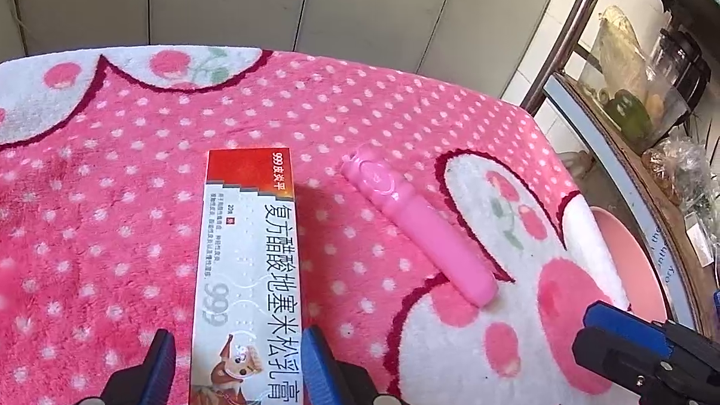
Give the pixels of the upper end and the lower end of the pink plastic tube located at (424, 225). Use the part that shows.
(350, 155) and (491, 299)
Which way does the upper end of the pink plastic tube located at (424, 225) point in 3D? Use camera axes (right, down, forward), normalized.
(-0.72, -0.68, 0.16)
